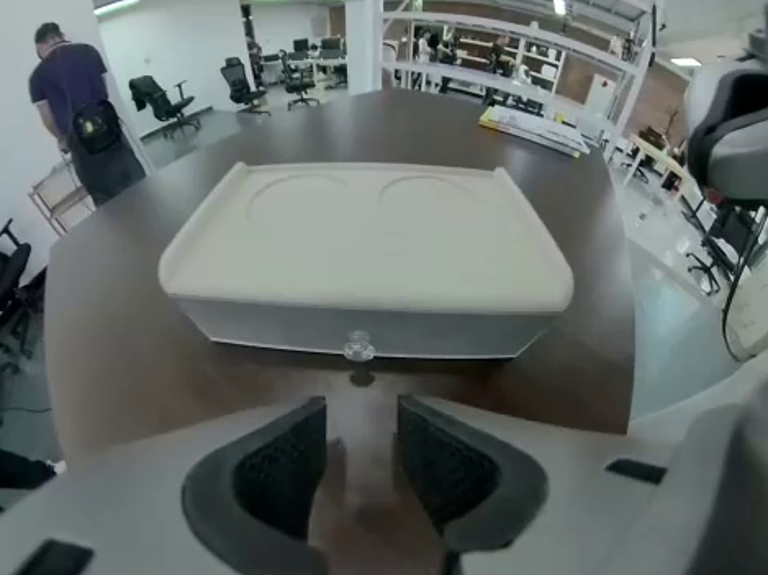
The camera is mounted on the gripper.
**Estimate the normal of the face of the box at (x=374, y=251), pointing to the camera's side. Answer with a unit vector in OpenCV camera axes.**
(0.06, -0.57, -0.82)

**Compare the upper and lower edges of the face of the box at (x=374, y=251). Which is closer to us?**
Lower.

